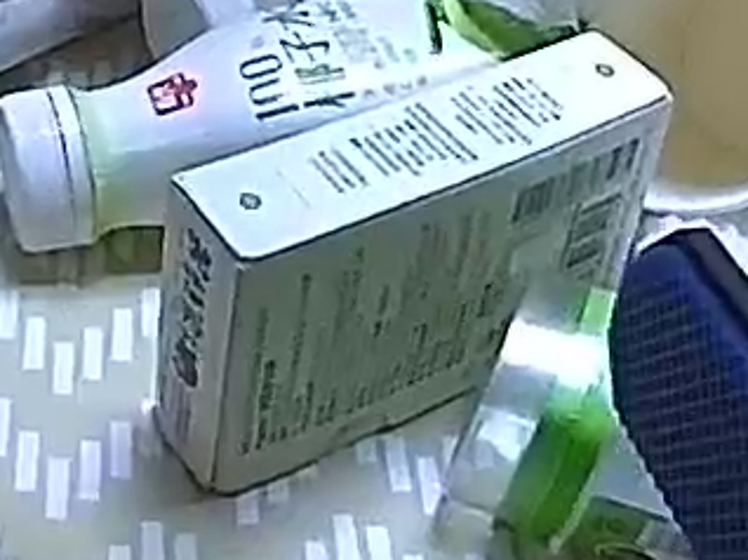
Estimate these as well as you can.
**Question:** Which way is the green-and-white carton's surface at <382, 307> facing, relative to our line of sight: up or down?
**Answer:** Down.

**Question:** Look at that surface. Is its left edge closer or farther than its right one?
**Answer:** Closer.

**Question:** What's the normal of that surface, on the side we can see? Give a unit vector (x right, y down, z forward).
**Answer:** x=0.56, y=0.60, z=-0.57

